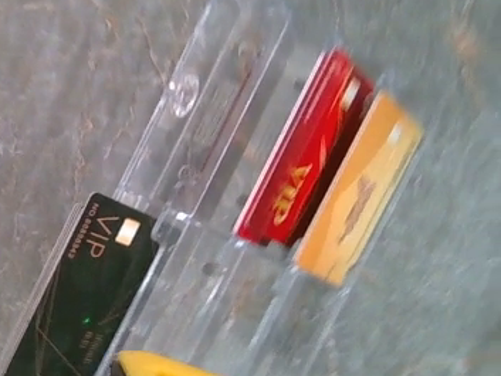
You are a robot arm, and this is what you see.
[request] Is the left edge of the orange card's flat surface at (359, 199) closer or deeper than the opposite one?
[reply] closer
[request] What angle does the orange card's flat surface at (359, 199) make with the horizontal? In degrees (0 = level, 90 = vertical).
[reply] 62 degrees
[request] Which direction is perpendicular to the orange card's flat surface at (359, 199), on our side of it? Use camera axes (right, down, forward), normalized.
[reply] [0.75, 0.31, -0.58]
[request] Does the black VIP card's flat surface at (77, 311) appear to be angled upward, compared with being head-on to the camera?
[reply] nope
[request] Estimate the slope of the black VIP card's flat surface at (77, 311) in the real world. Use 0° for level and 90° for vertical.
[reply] 46 degrees
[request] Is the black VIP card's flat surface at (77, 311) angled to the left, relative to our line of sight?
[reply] nope
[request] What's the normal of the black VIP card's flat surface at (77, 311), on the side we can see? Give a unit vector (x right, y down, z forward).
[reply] [0.59, 0.21, -0.78]
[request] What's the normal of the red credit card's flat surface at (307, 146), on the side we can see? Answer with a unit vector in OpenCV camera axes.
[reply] [0.75, 0.31, -0.58]
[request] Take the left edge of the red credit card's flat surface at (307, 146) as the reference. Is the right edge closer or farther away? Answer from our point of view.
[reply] farther away
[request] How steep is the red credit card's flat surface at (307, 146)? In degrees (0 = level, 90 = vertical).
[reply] 61 degrees
